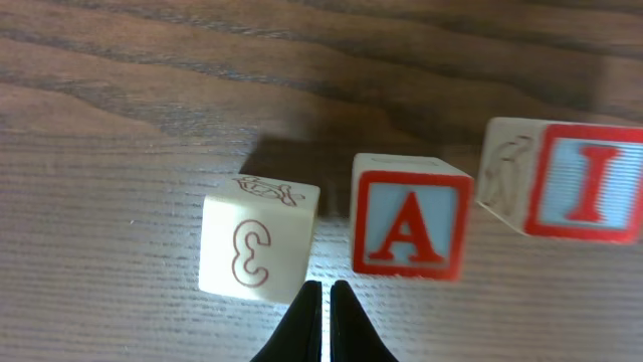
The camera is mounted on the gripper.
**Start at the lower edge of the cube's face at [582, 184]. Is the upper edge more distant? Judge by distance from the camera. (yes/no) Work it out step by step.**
Normal (right, down, forward): [-0.06, 0.22, -0.97]
Result: No.

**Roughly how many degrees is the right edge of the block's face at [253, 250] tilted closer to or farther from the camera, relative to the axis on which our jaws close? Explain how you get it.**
Normal (right, down, forward): [-0.03, 0.23, -0.97]
Line between the fingertips: [1.00, 0.01, -0.01]
Result: 1 degree closer to the camera.

